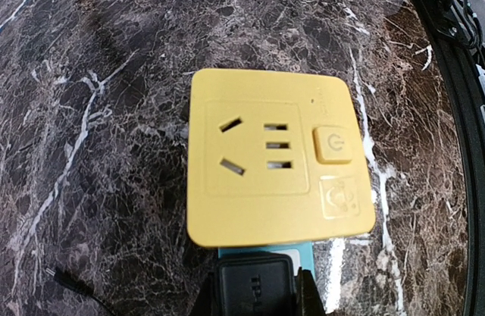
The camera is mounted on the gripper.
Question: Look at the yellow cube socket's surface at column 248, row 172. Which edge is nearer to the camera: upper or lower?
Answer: lower

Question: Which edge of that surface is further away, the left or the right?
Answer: right

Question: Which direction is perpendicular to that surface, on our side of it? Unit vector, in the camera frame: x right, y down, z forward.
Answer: x=0.11, y=-0.34, z=-0.93

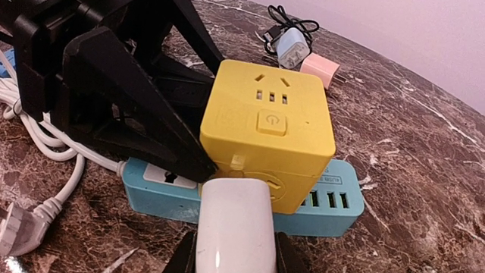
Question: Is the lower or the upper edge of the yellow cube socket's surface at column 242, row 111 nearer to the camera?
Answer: lower

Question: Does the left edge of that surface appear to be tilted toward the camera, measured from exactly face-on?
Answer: yes

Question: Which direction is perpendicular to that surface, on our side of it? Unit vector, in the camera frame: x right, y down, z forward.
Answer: x=0.12, y=-0.64, z=-0.76

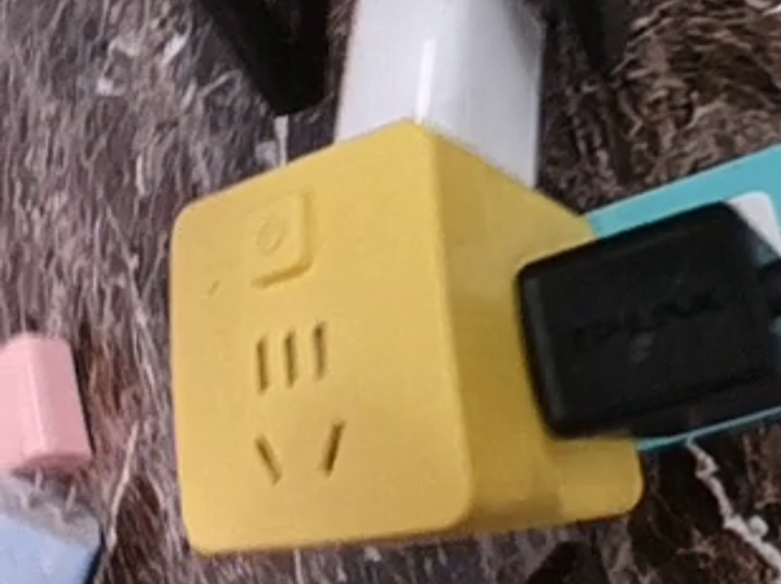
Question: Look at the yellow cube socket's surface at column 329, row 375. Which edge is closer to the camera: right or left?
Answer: right

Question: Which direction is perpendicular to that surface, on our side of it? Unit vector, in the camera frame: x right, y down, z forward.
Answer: x=-0.61, y=-0.18, z=-0.77

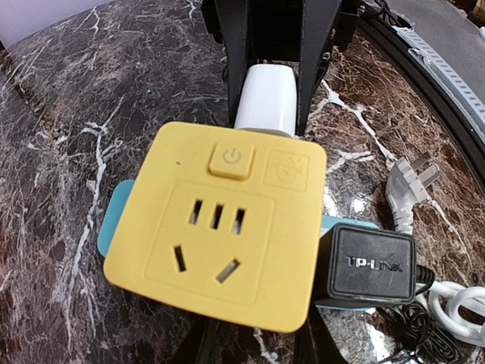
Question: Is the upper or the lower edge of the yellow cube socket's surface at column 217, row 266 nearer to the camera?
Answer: lower

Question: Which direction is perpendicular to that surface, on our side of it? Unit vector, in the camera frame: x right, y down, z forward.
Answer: x=-0.05, y=-0.46, z=-0.89

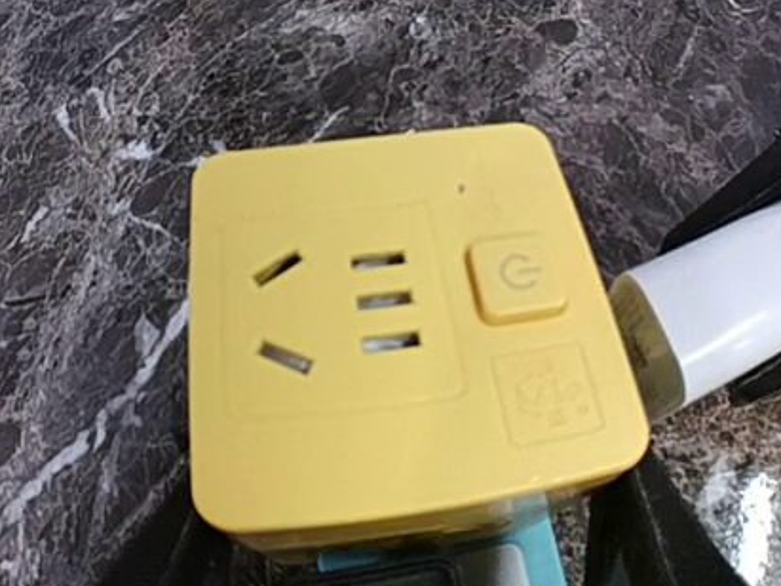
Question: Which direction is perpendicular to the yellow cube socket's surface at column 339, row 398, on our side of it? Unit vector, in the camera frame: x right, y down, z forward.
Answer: x=0.03, y=-0.45, z=-0.89

